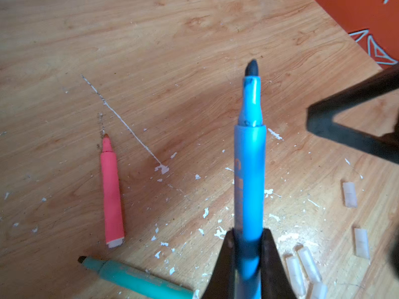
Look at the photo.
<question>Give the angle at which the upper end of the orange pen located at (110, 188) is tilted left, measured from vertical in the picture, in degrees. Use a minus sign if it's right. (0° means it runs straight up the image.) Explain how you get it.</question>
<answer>Ends: upper (106, 133); lower (115, 246)
Result: 4</answer>
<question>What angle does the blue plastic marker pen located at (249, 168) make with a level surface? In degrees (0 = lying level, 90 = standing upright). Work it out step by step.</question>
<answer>Ends: upper (251, 59); lower (246, 298)
Axis, lower to upper (right, down, forward): x=-0.03, y=-0.98, z=-0.19
Up: x=0.00, y=-0.34, z=-0.94
Result: 31 deg</answer>
